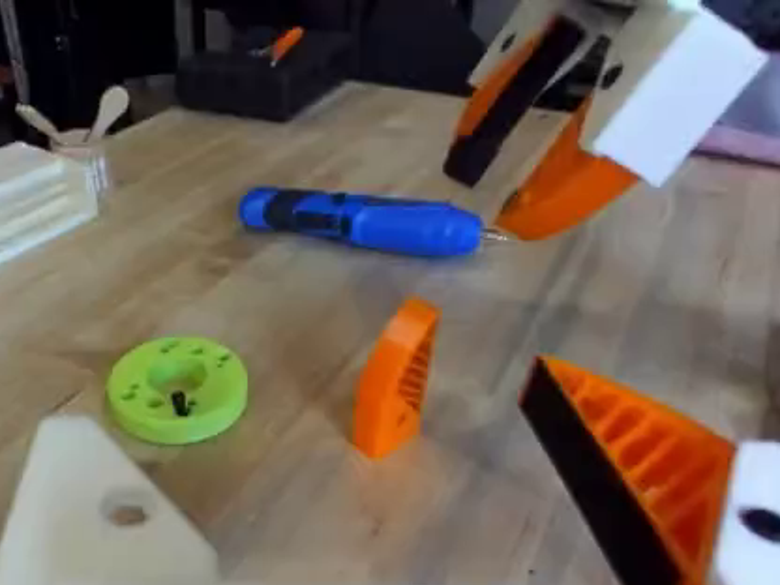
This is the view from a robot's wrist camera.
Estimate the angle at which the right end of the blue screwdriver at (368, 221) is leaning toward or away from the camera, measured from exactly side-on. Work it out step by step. Ends: right (506, 242); left (239, 202)
Axis, left to right (right, down, forward): x=0.97, y=0.20, z=-0.17
Result: 13° toward
